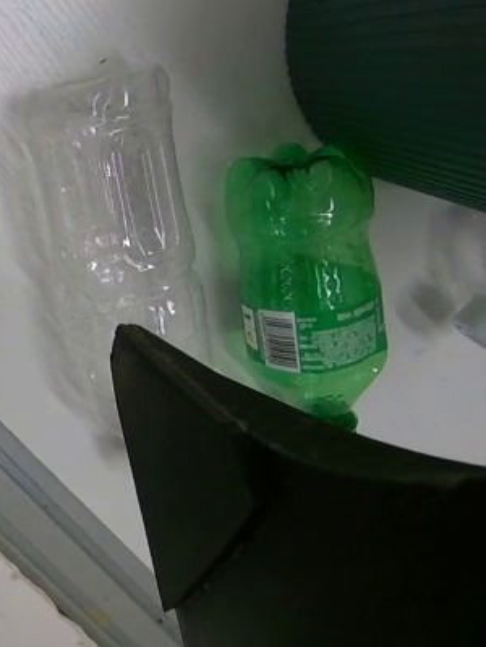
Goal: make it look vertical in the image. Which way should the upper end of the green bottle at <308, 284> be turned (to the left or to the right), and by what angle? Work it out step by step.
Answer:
Ends: upper <291, 144>; lower <324, 427>
Result: turn it to the right by 7 degrees
